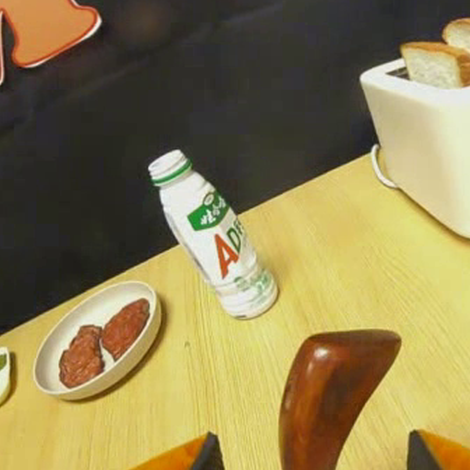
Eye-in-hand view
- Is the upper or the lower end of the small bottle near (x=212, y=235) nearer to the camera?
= The upper end.
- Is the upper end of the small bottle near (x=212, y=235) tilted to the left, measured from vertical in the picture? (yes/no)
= Yes.
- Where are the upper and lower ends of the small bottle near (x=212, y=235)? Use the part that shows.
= (x=163, y=155) and (x=263, y=313)
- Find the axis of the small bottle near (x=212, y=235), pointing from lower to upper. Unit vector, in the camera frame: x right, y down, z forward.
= [-0.45, -0.83, -0.33]
